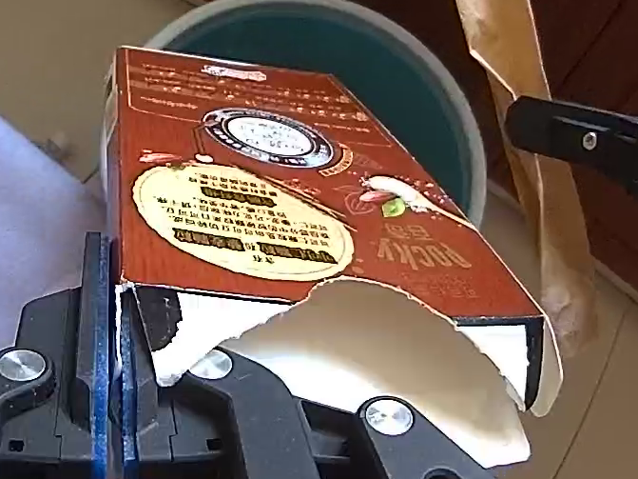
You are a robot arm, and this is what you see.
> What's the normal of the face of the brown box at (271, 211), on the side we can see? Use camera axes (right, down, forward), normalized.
x=0.31, y=-0.79, z=-0.52
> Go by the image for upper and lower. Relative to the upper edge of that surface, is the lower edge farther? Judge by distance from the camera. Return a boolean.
False
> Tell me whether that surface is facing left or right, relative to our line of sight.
Right
